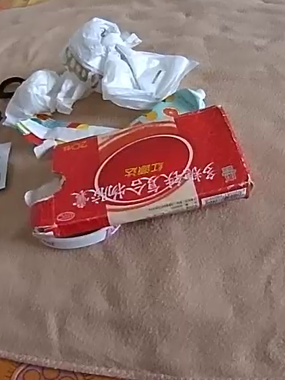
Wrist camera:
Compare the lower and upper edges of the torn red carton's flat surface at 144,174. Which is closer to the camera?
lower

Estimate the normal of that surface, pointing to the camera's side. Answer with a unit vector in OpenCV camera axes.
(-0.14, -0.56, -0.82)

